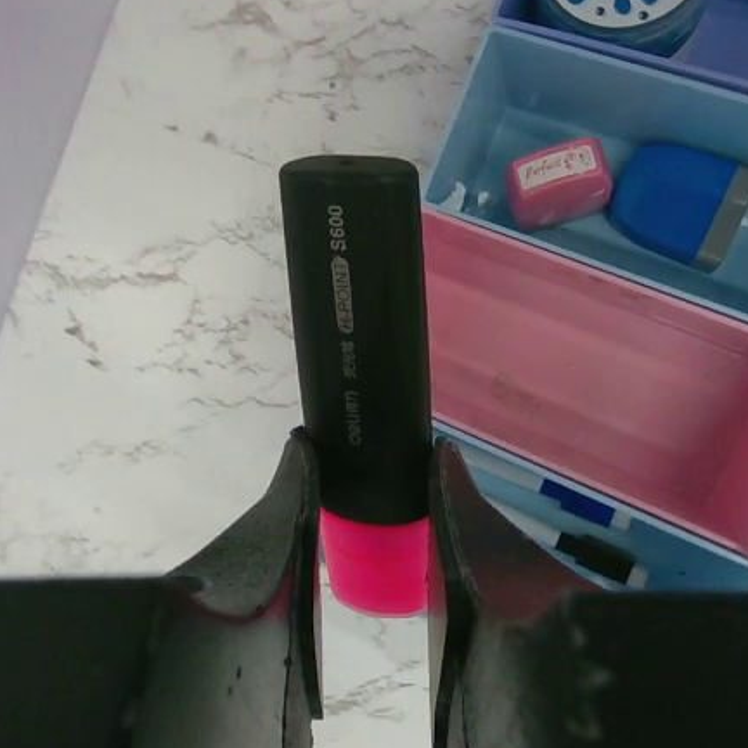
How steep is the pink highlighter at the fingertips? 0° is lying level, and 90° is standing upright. 26 degrees.
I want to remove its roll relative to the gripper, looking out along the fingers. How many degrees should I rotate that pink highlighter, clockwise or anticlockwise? Turn it clockwise by 3 degrees.
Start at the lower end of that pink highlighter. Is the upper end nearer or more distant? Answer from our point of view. Nearer.
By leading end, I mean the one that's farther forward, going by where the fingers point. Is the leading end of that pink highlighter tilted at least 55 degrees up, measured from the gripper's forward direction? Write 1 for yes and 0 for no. 1
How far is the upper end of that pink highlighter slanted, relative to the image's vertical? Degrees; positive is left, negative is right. 4
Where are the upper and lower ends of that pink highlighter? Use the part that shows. (345, 154) and (382, 618)
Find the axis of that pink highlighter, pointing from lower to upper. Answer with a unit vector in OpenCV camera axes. (-0.06, -0.90, -0.44)
